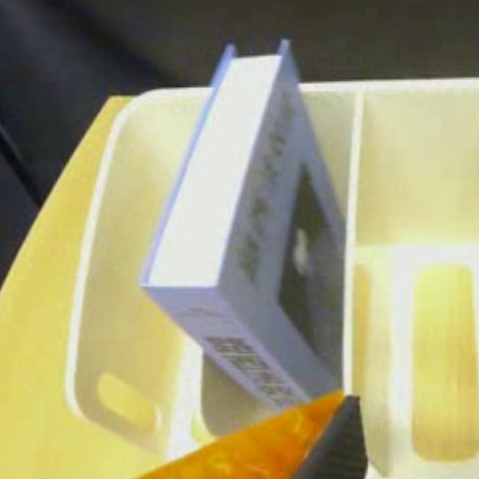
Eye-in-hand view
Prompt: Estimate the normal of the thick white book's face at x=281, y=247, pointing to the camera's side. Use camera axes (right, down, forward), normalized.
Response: (0.91, -0.04, -0.41)

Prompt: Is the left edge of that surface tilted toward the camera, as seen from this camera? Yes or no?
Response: Yes

